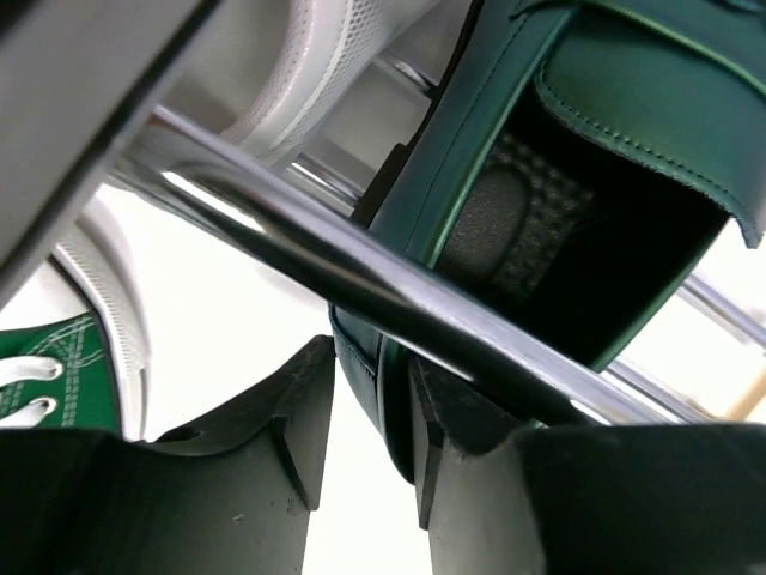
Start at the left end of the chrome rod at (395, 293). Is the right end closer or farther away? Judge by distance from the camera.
farther away

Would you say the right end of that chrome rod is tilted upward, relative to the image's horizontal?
nope

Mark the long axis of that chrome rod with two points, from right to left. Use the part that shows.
(664, 451) and (131, 139)

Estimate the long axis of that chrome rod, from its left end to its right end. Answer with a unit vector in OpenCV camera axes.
[0.85, 0.49, 0.20]

